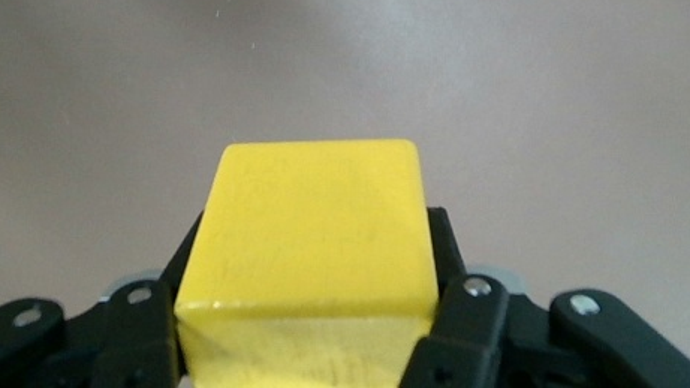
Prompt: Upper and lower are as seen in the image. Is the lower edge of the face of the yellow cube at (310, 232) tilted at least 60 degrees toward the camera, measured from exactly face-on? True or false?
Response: False.

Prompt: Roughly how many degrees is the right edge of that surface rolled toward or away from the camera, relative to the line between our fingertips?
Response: 2 degrees toward the camera.

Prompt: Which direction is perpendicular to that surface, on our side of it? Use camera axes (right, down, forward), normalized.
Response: [-0.05, -0.78, -0.63]

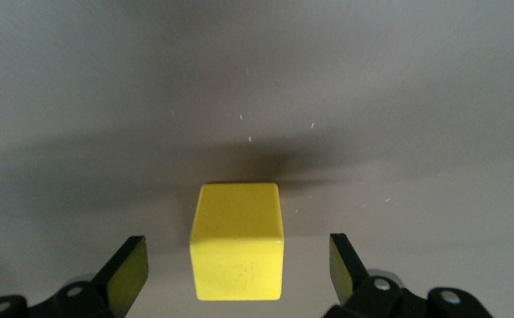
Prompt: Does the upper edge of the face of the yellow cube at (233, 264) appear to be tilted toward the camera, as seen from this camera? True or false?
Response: True.

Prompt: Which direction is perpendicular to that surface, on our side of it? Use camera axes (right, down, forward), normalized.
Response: [-0.02, 0.47, -0.88]

